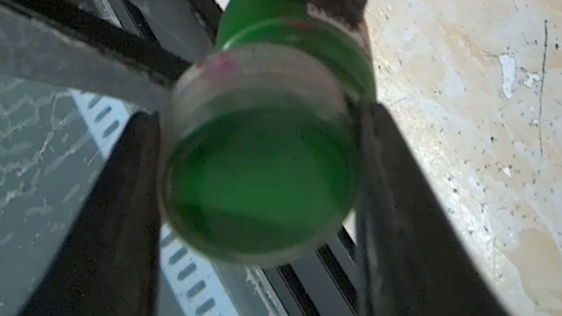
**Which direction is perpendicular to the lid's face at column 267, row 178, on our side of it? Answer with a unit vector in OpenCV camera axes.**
[0.12, 0.65, -0.75]

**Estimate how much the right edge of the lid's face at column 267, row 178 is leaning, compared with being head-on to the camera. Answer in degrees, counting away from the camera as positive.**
7

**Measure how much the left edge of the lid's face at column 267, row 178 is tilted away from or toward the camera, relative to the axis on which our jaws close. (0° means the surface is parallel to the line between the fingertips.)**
4° toward the camera.

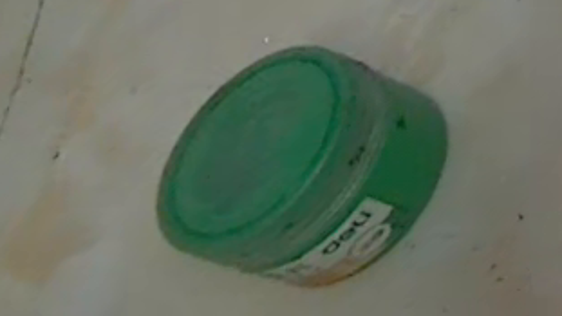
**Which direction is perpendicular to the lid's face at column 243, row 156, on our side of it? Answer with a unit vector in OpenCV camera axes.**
[-0.53, -0.31, -0.79]

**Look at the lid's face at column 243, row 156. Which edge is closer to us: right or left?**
The right edge.

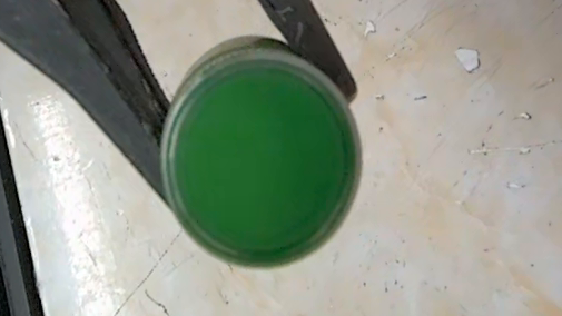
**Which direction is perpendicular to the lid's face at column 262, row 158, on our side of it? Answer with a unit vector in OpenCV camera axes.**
[0.02, 0.16, -0.99]

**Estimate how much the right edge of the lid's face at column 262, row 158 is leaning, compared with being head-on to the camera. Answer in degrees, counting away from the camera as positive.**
0

